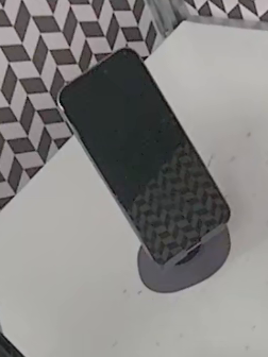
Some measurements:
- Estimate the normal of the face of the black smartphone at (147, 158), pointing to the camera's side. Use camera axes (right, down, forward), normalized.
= x=0.24, y=-0.05, z=-0.97
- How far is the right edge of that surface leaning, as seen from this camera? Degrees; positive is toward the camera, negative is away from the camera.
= -15
